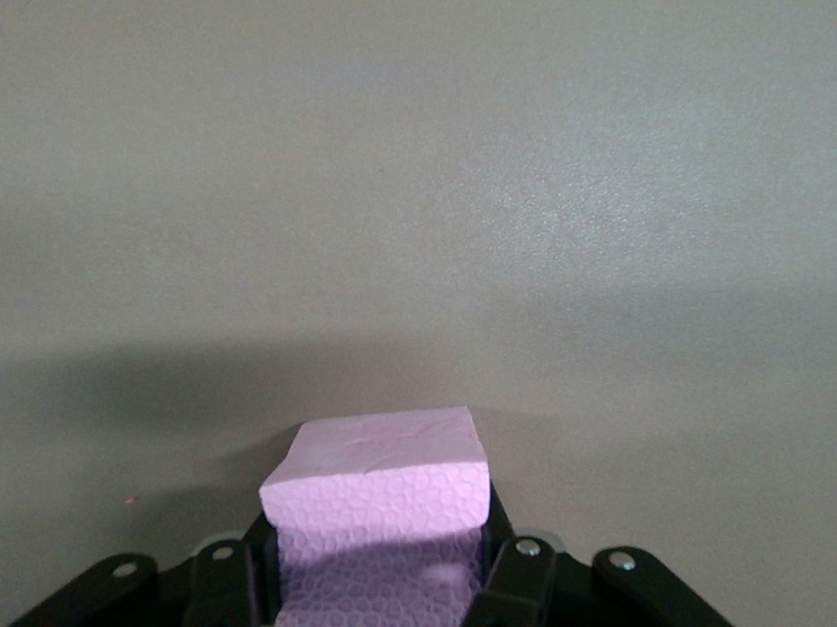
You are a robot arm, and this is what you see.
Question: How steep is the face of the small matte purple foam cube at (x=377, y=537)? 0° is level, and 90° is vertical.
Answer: 3°

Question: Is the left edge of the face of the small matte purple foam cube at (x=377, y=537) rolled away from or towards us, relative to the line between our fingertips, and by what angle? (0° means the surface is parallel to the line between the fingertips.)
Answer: 1° away

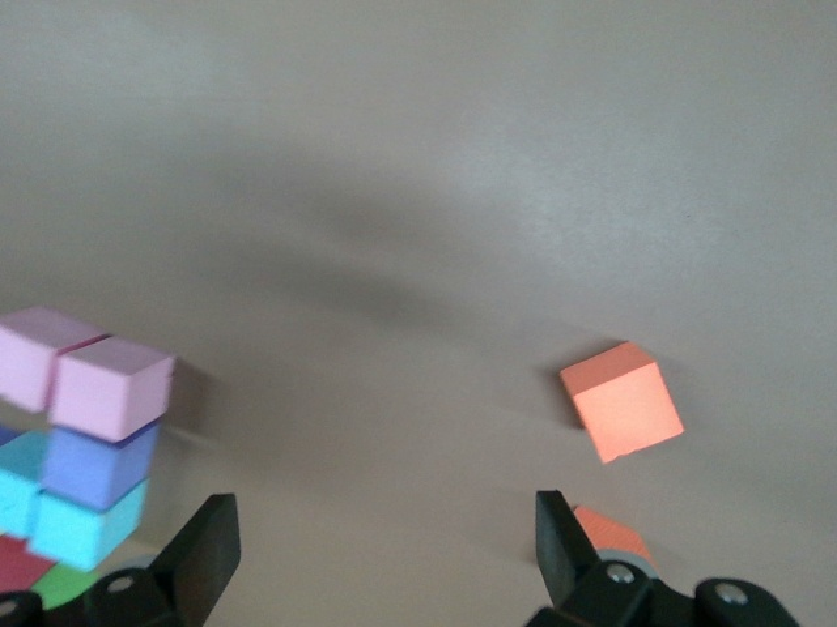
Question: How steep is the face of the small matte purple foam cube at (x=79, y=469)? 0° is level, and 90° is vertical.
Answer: 2°

